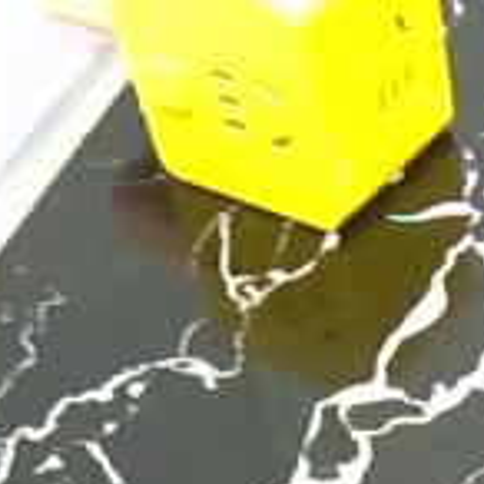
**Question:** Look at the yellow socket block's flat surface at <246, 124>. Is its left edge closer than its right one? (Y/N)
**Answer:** N

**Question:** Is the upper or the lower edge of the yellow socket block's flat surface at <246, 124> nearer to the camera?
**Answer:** Upper

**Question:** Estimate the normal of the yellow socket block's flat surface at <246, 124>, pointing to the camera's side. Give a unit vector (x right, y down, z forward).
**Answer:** [-0.58, 0.54, -0.61]

